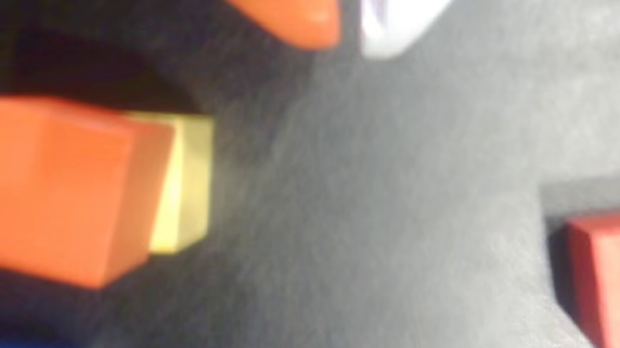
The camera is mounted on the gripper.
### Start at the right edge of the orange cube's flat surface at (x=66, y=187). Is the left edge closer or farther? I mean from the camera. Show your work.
Normal (right, down, forward): (-0.08, -0.01, -1.00)
Result: farther

